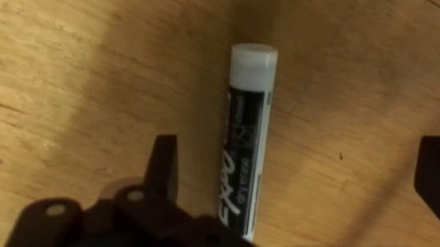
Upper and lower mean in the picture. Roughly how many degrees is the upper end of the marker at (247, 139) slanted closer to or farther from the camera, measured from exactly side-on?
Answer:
closer by 22 degrees
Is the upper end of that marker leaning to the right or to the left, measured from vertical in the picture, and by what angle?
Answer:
right by 5 degrees
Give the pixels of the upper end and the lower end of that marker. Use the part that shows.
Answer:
(256, 44) and (237, 238)
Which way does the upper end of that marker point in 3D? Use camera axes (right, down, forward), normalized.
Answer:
x=0.07, y=-0.94, z=-0.33
